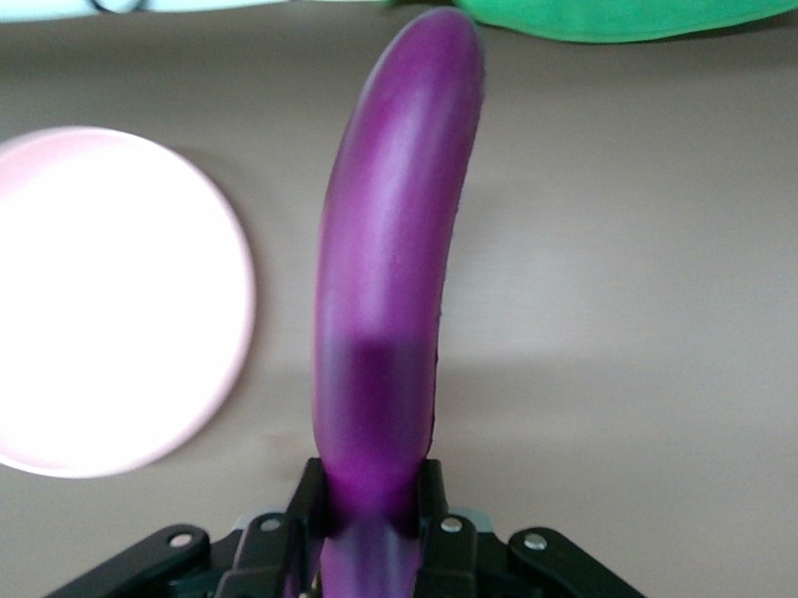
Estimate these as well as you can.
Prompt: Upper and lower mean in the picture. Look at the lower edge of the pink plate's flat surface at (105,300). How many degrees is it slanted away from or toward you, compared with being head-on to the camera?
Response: 5 degrees toward

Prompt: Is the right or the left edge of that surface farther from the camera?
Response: Left

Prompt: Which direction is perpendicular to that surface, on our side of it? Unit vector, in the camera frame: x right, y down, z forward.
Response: (-0.08, -0.08, -0.99)

